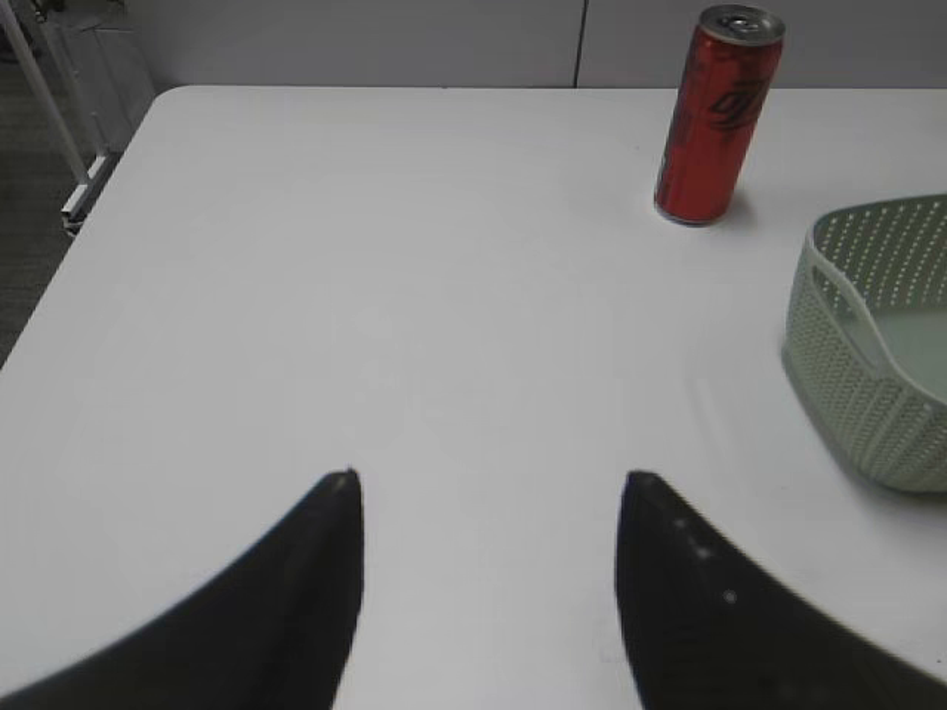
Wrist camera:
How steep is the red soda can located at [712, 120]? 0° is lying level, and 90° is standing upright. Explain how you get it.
Ends: upper [742, 5]; lower [686, 224]
Axis, lower to upper (right, down, forward): x=0.02, y=-0.72, z=-0.70
Up: x=-0.05, y=-0.65, z=-0.76
Result: 84 deg
